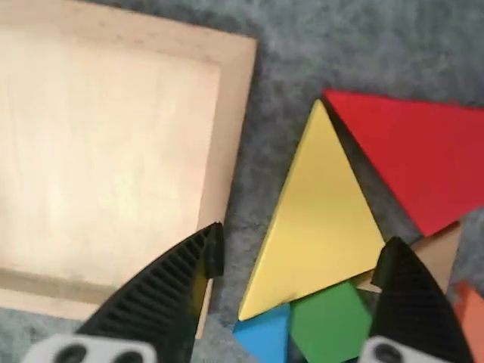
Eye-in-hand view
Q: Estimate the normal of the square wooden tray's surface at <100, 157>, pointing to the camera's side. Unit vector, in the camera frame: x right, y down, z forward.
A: [-0.02, 0.36, -0.93]
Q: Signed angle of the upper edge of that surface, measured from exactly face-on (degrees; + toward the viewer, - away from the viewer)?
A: 19
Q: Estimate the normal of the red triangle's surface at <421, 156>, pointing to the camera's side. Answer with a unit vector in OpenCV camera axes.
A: [-0.02, 0.33, -0.94]
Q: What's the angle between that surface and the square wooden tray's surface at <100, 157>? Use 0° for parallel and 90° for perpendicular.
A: 2 degrees.
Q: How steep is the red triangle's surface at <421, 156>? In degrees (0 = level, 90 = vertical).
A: 2 degrees.
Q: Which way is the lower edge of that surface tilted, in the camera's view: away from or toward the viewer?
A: Away from the viewer.
